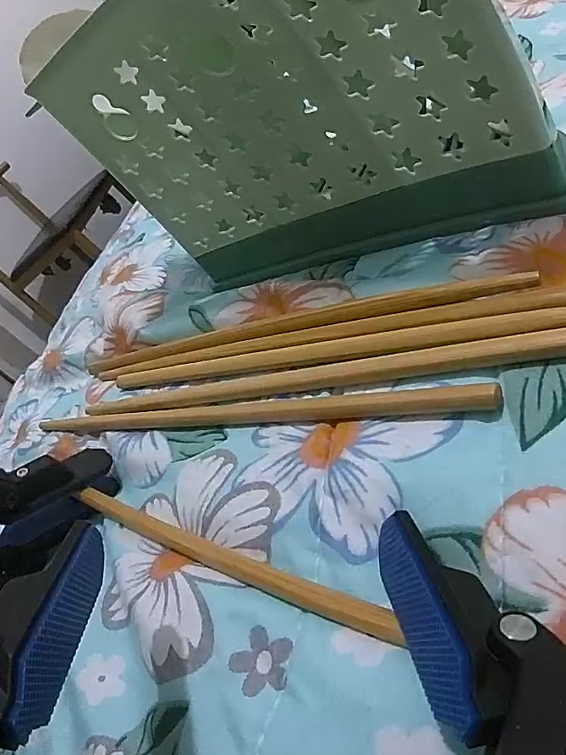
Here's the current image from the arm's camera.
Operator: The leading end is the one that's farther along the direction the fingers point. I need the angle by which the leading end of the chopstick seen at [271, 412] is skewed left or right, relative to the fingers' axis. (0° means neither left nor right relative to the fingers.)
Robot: left by 49 degrees
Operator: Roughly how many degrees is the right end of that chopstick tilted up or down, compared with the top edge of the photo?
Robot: up by 4 degrees
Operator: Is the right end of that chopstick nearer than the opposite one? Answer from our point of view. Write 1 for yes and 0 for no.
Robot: 1
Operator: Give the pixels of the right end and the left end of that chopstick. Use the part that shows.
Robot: [500, 396] and [41, 426]
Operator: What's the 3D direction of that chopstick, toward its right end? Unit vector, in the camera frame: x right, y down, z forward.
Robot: (0.79, -0.09, -0.60)
